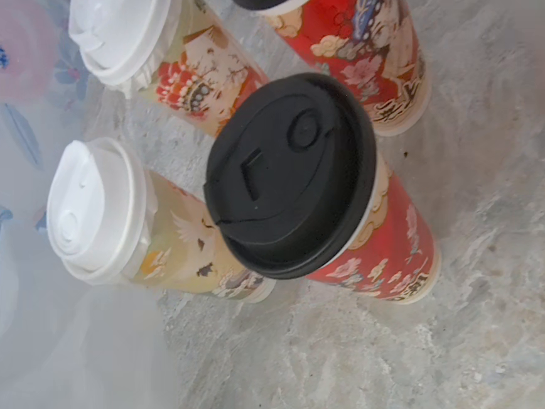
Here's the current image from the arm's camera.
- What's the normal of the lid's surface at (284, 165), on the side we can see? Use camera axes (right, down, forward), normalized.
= (-0.59, -0.33, -0.74)
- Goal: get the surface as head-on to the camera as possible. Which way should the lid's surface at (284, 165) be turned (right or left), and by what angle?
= Turn it right by 37 degrees
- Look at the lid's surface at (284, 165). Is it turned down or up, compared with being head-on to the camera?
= Up
